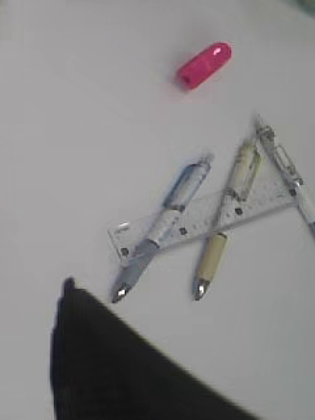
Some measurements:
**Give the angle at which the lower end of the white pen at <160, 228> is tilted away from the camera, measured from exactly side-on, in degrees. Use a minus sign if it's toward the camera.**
-28

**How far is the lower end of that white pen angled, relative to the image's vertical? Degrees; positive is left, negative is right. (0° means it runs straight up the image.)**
32

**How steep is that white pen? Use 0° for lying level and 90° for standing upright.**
1 degree

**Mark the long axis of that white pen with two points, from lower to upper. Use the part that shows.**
<114, 302> and <208, 153>

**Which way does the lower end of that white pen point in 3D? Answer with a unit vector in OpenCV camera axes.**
(-0.45, 0.75, -0.47)

